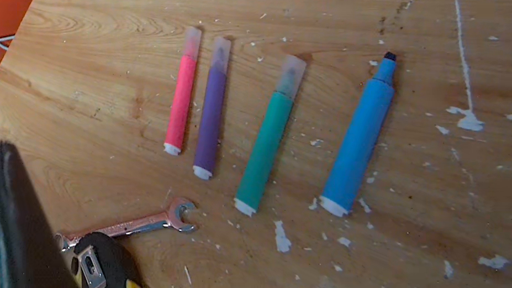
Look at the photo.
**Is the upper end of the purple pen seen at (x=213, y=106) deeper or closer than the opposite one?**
deeper

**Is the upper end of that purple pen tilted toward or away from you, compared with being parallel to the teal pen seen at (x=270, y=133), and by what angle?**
7 degrees away from me

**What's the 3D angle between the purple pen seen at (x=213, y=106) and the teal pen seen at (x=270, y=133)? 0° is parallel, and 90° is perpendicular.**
13 degrees

